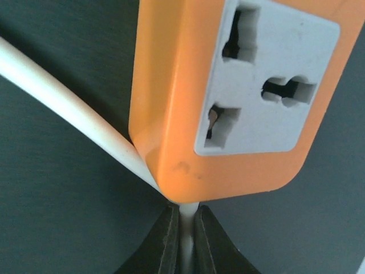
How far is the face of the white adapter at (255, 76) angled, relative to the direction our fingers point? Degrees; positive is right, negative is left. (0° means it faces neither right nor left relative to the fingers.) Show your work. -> Normal (right, down, forward): [0.36, 0.39, -0.85]
Fingers: [0.01, -0.43, 0.90]
Result: 22
